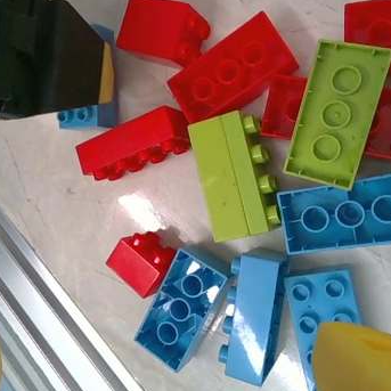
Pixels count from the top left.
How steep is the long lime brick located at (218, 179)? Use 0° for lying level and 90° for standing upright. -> 0 degrees
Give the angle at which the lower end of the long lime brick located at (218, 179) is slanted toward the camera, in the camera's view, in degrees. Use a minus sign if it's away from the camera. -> 5
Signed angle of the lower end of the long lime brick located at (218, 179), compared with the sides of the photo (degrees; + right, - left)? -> 13
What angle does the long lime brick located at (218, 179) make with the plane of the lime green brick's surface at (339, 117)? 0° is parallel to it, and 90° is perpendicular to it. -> 2 degrees
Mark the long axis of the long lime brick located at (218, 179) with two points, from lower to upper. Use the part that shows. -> (232, 239) and (204, 120)
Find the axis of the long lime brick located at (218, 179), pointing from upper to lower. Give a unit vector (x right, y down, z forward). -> (0.22, 0.97, -0.06)
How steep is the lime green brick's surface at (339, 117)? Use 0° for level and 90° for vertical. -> 5 degrees
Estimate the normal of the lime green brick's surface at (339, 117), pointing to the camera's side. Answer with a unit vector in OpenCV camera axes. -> (-0.41, 0.07, -0.91)
